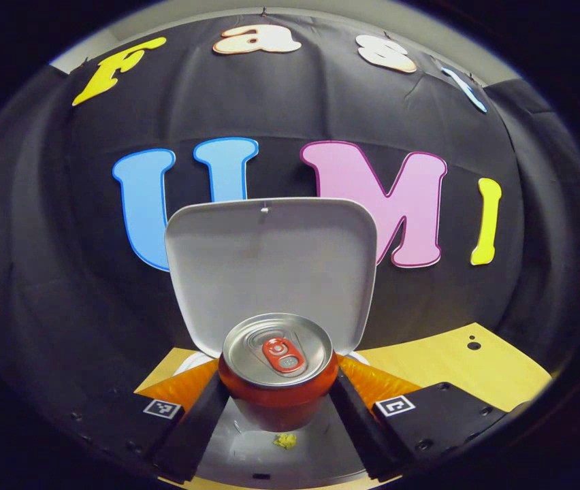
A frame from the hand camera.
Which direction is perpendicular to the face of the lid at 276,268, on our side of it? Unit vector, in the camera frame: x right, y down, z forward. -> (0.02, 0.24, -0.97)
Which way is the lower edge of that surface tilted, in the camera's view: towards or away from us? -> away from us
